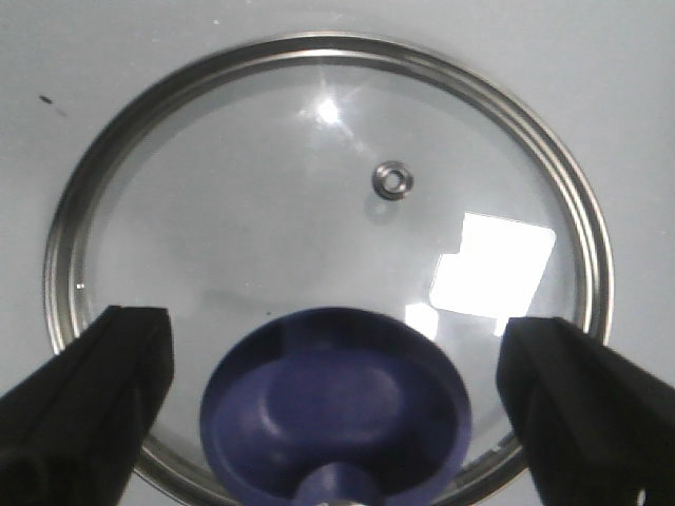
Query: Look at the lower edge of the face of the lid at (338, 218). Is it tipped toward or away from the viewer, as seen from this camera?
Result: Away
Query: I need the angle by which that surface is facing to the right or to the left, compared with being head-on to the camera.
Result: 1° right
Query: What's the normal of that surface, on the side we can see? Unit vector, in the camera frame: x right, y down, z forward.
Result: [0.02, 0.36, -0.93]
